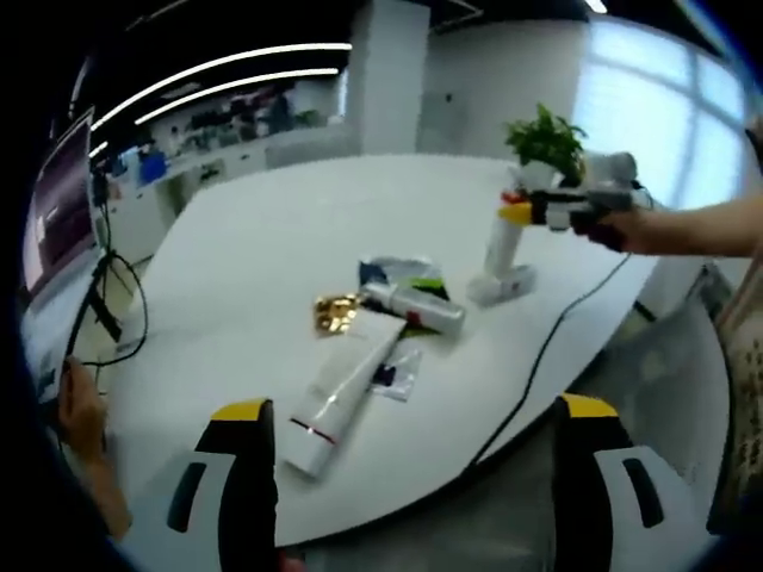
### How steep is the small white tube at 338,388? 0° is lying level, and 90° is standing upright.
5°

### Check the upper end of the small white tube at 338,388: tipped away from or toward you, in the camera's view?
Away from me

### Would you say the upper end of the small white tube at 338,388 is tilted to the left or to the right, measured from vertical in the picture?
To the right

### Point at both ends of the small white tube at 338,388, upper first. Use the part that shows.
383,308 and 296,467

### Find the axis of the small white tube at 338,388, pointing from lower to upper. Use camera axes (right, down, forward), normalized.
(0.35, -0.53, 0.78)

